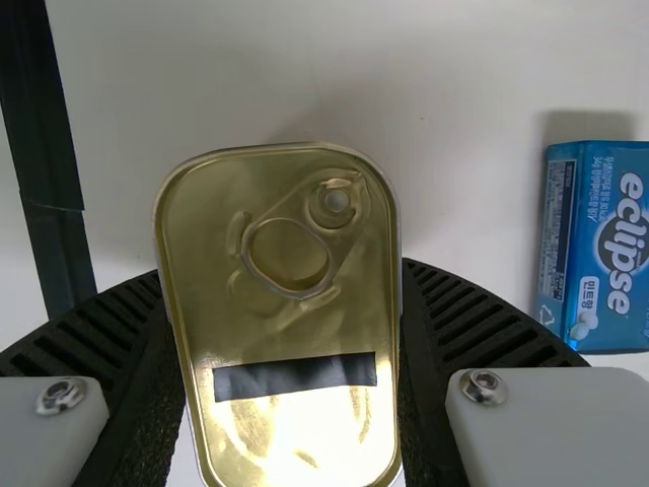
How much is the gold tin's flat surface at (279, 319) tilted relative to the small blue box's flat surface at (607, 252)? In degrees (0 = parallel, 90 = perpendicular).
3°
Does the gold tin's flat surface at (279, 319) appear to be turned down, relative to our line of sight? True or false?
true
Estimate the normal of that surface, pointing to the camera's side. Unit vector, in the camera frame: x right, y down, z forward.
x=0.09, y=0.17, z=-0.98
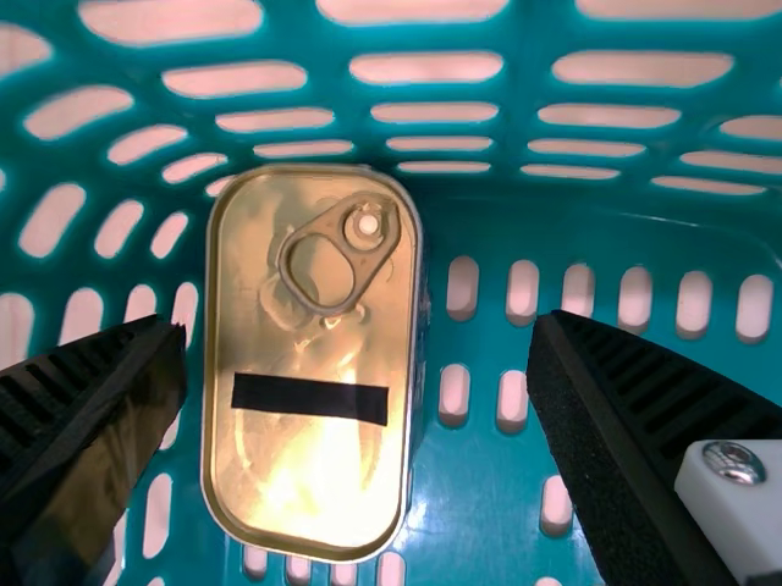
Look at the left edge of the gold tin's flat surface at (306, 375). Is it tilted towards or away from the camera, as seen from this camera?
away
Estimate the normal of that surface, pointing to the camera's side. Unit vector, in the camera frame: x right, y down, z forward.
x=-0.15, y=0.07, z=-0.99
